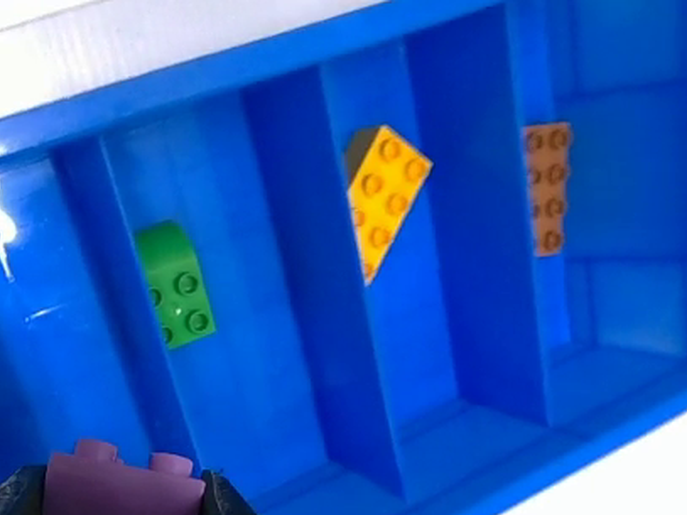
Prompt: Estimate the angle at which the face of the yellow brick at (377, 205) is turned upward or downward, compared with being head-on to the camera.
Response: 1 degree downward

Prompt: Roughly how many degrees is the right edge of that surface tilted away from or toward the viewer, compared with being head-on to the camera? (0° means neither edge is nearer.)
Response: 37 degrees away from the viewer

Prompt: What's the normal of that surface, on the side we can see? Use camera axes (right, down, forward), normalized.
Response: [0.57, 0.07, -0.82]

